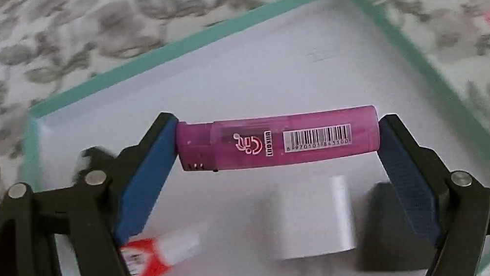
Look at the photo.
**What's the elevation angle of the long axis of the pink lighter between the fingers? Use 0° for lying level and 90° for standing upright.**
1°

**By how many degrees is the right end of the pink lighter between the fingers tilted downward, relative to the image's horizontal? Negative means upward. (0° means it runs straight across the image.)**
-6

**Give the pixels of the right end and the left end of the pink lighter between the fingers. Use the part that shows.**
[380, 127] and [175, 149]

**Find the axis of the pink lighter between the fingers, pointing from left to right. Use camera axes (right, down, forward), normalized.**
(0.99, -0.09, -0.12)

